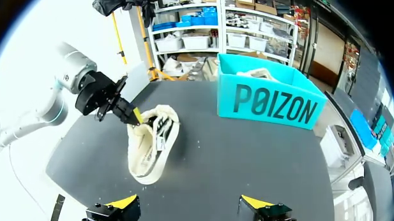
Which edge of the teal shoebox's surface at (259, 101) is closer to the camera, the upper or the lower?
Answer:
upper
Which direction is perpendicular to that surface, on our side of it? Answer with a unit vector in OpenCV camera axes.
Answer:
x=-0.14, y=0.58, z=-0.80
